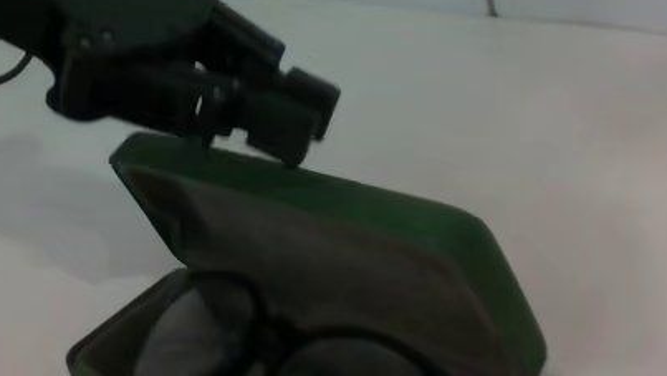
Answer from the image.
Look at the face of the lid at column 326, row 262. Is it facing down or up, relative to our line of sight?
Down.
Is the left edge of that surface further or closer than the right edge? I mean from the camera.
Further.
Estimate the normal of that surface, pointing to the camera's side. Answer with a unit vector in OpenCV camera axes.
(-0.55, 0.69, -0.48)
